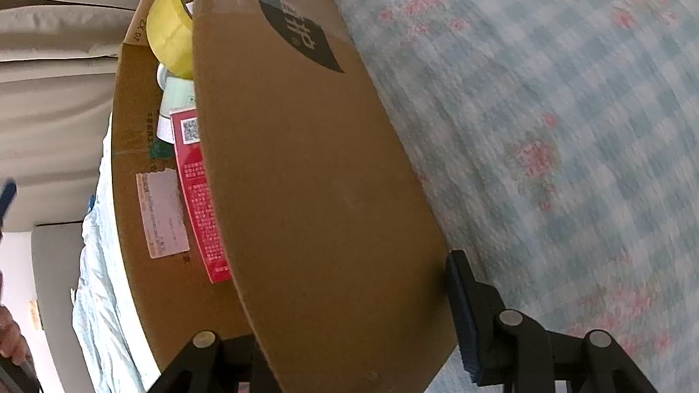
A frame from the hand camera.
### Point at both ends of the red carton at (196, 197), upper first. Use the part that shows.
(182, 109) and (220, 282)

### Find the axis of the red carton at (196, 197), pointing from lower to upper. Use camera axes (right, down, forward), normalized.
x=-0.05, y=-0.93, z=-0.37

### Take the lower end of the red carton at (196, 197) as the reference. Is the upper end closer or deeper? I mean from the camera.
Closer

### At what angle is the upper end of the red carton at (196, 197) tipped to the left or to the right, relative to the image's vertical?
12° to the left

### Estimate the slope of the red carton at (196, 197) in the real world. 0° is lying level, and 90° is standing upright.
17°

